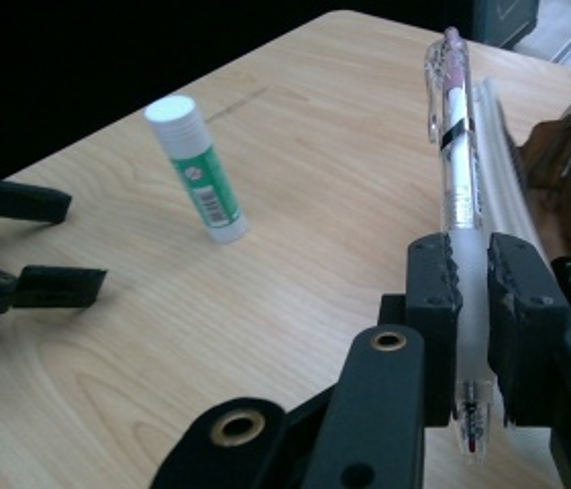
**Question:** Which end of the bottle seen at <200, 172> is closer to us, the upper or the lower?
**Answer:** Upper.

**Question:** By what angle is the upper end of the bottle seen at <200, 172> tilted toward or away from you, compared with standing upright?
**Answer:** 0 degrees.

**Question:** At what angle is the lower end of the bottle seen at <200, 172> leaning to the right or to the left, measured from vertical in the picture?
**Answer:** Right by 26 degrees.

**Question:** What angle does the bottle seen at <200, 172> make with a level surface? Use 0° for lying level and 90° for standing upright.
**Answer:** 89 degrees.

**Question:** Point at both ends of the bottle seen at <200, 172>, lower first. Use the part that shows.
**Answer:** <233, 240> and <164, 98>

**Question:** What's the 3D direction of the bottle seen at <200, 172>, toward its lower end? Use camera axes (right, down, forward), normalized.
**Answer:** [0.23, 0.67, 0.70]

